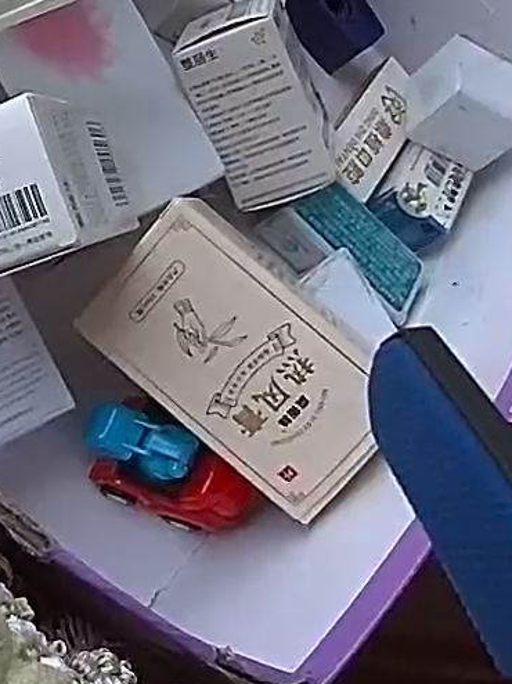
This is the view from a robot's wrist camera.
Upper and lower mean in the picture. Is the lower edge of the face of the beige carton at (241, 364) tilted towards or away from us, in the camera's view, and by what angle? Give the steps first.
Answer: Normal (right, down, forward): (-0.06, 0.16, -0.99)
Result: 11 degrees away from us
